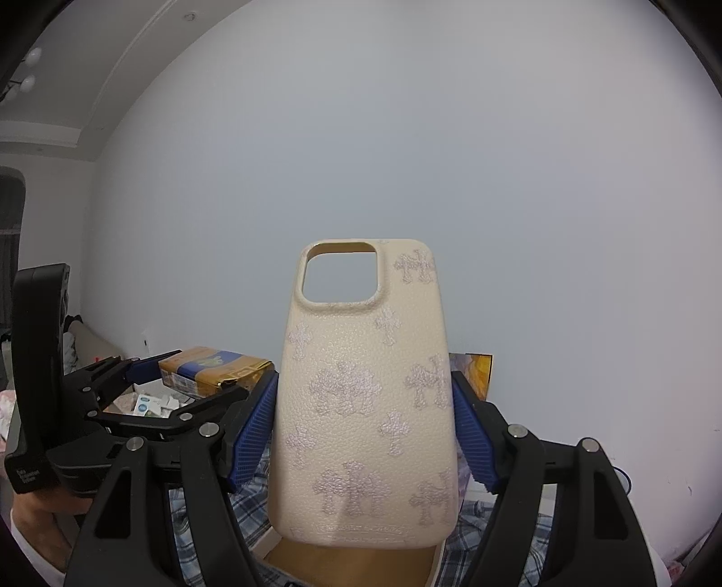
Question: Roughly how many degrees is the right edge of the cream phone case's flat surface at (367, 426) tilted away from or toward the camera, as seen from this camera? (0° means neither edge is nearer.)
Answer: Toward by 2 deg.

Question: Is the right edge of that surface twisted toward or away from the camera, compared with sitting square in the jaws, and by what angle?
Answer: Toward by 4 deg.

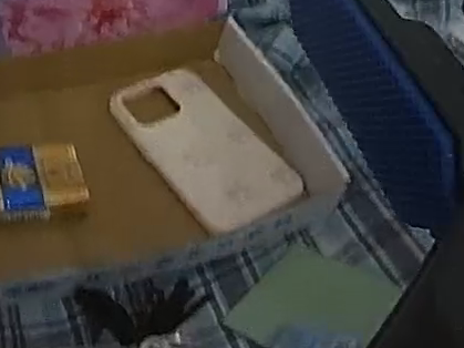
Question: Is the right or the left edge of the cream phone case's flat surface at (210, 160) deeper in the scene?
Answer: Right.

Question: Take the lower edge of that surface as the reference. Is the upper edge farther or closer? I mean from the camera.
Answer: Farther.

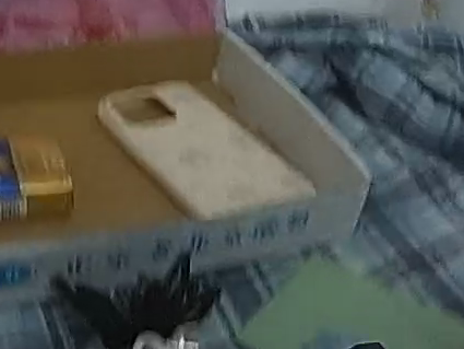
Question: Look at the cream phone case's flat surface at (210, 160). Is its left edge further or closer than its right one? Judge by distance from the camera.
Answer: Closer.

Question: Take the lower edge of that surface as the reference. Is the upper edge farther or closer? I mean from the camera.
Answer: Farther.

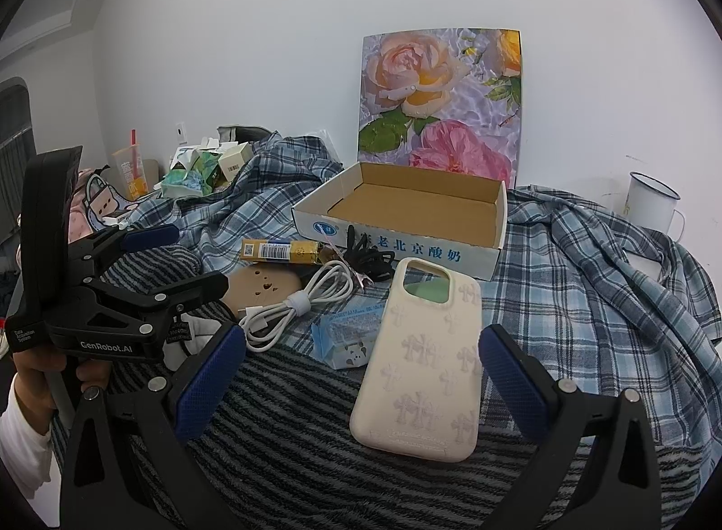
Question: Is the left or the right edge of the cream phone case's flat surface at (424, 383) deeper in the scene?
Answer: Right.

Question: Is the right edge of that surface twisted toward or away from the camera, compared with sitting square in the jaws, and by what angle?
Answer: Away by 9 deg.

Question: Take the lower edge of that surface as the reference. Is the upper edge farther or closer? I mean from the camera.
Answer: Farther.

